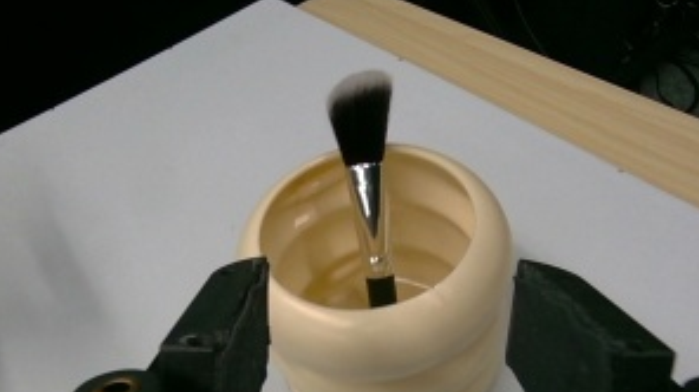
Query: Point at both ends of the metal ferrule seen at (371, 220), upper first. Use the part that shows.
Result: (363, 164) and (379, 276)
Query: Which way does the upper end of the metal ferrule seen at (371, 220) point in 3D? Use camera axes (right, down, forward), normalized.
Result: x=-0.15, y=-0.98, z=-0.11
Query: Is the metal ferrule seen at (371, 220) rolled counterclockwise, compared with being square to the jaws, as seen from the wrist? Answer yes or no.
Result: Yes
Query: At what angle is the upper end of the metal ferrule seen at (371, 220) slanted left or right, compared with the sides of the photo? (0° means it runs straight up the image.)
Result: Left by 8°
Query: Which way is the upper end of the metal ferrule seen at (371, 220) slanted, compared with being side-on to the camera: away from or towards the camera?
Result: Towards the camera
